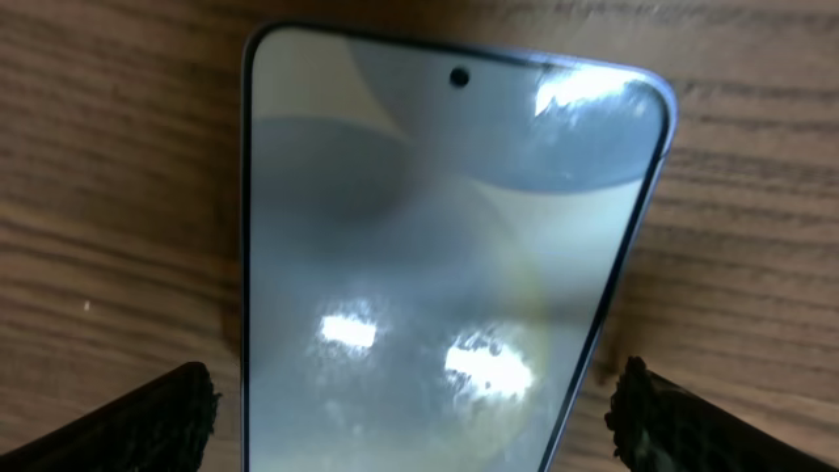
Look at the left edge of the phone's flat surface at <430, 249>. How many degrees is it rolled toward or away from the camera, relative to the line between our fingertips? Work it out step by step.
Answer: Normal (right, down, forward): (-0.08, 0.36, -0.93)
Line between the fingertips: (1.00, 0.01, 0.00)
Result: Away by 4°
